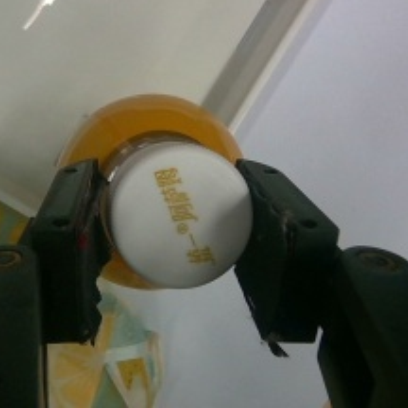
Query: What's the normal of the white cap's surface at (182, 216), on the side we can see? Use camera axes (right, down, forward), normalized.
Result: [0.23, 0.10, -0.97]
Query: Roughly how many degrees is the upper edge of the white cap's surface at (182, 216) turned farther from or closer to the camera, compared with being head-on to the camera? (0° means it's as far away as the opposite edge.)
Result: closer by 8 degrees
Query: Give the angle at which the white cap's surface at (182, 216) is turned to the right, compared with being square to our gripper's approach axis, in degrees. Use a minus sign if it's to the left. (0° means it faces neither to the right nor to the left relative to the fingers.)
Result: 3
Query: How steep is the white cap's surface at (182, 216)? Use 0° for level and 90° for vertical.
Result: 3 degrees
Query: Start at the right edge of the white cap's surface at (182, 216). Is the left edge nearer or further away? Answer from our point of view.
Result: nearer
